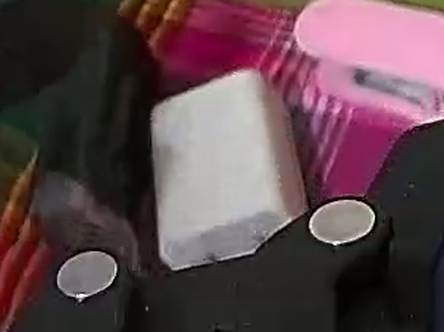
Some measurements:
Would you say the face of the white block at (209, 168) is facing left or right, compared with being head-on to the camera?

Left.

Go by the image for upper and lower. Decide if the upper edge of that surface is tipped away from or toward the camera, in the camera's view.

Away.

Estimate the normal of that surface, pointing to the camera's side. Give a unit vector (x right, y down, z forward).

(-0.51, -0.50, -0.70)

